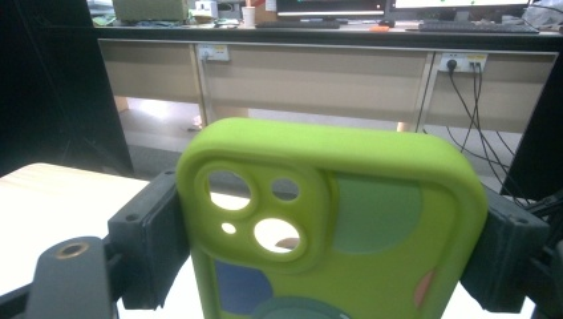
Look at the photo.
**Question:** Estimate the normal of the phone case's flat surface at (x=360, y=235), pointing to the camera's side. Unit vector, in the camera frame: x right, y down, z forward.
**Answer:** [-0.17, 0.39, -0.90]

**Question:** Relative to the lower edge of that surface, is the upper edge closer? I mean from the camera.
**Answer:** Yes.

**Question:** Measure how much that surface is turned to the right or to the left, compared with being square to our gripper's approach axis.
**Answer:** 10° left.

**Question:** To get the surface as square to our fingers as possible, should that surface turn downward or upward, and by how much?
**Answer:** Turn it 5° up.

